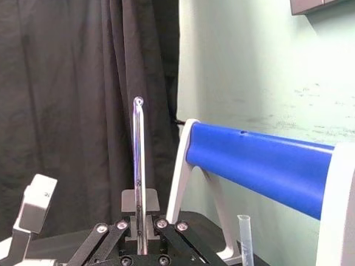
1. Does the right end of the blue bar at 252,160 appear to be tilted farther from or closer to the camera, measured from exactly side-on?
Closer.
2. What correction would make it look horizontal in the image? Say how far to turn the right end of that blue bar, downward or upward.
Turn it 20° up.
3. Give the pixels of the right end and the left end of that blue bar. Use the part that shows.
329,187 and 189,137
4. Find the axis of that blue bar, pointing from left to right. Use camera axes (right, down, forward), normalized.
[0.43, 0.15, -0.89]
